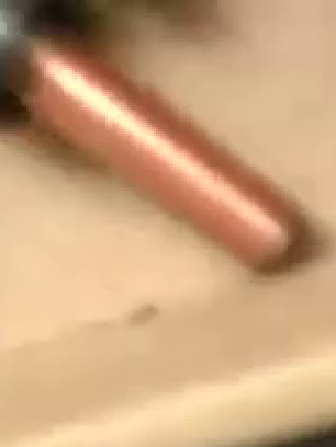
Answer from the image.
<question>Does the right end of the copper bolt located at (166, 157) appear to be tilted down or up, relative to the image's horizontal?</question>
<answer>down</answer>
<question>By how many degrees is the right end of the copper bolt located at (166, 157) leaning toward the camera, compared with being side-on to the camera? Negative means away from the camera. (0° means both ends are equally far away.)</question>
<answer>16</answer>
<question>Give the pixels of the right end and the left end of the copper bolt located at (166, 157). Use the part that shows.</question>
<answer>(294, 245) and (20, 59)</answer>
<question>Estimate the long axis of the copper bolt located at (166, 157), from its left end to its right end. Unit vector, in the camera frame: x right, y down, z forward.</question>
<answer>[0.81, 0.53, -0.24]</answer>
